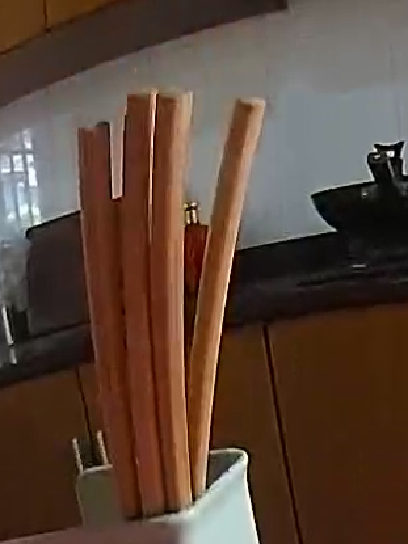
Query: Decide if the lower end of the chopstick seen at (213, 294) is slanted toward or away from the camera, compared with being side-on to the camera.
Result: away
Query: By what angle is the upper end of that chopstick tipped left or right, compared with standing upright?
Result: 15 deg right
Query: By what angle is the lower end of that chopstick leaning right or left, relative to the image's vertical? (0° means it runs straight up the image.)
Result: 8 deg left
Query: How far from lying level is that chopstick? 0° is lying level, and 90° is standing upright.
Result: 61 deg
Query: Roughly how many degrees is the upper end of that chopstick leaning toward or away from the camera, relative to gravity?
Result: 26 deg toward
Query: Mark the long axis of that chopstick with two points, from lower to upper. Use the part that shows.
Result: (192, 496) and (251, 98)
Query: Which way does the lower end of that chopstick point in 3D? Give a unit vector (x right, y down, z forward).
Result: (-0.08, 0.90, 0.42)
